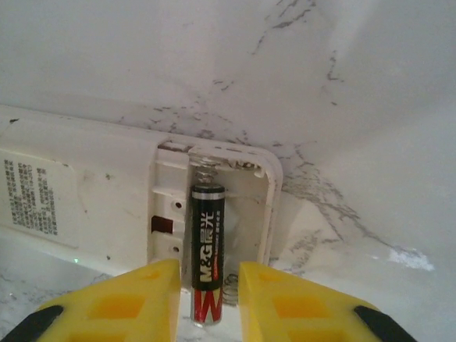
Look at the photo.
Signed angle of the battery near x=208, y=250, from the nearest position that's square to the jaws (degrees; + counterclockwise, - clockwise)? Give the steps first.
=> Ends: upper x=208, y=183; lower x=208, y=325
Axis, lower to upper (right, down, forward): (0.02, -0.97, -0.26)
Fingers: (-0.05, -0.46, 0.89)
Result: 0
